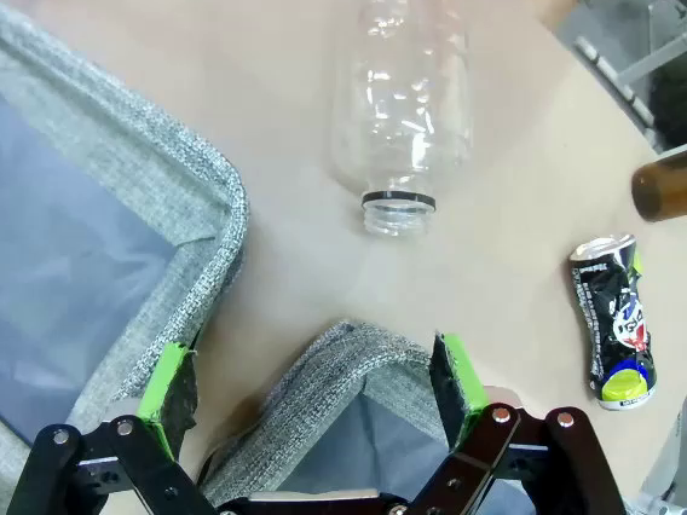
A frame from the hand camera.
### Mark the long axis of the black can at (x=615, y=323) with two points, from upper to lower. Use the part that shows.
(x=593, y=239) and (x=629, y=409)

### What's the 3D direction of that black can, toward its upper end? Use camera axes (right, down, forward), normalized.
x=-0.33, y=-0.94, z=0.01

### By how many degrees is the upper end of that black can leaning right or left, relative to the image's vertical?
12 degrees left

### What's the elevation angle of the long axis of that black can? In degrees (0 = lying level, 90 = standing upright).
0 degrees

